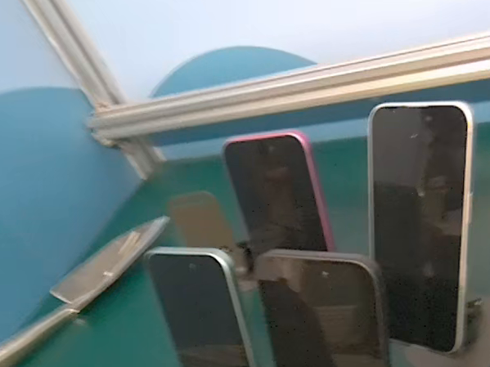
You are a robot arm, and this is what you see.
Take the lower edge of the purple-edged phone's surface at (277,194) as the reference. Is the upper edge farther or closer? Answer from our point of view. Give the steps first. Normal (right, down, forward): [-0.54, 0.38, -0.75]
Result: Closer
